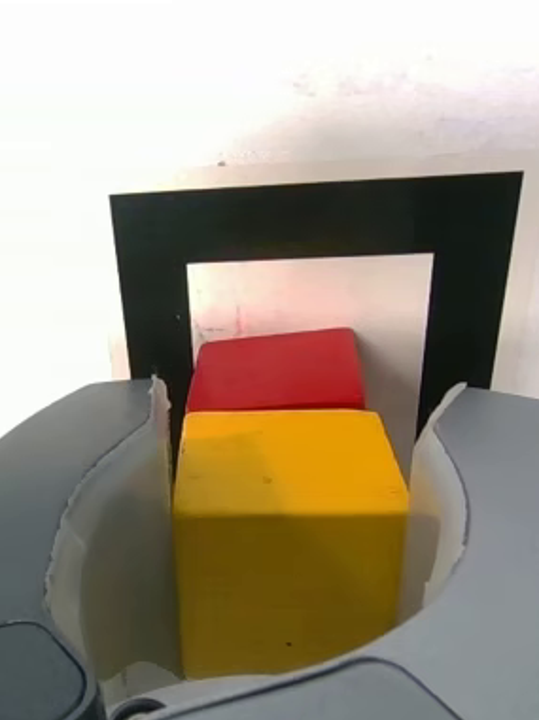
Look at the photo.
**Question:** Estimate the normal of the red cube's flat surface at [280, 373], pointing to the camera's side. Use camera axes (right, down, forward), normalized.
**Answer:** [-0.08, -0.89, -0.45]

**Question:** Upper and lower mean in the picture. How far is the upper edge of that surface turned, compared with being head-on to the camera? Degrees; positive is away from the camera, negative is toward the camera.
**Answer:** 62

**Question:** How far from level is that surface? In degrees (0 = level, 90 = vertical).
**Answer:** 88 degrees.

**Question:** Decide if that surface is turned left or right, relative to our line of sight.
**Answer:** Left.

